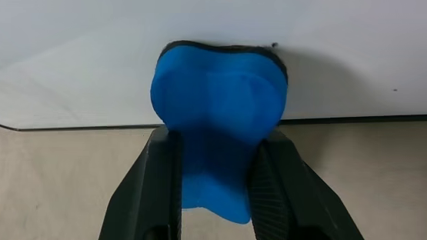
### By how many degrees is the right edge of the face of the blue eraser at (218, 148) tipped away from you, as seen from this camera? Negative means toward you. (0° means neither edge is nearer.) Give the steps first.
Normal (right, down, forward): x=-0.16, y=0.61, z=-0.78
Result: -12

